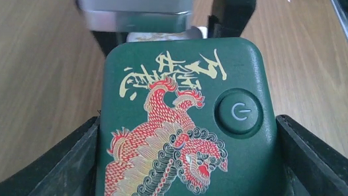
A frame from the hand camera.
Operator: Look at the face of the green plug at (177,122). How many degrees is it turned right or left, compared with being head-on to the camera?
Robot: 0 degrees
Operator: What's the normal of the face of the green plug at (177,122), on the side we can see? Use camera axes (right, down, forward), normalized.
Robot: [-0.02, -0.20, -0.98]
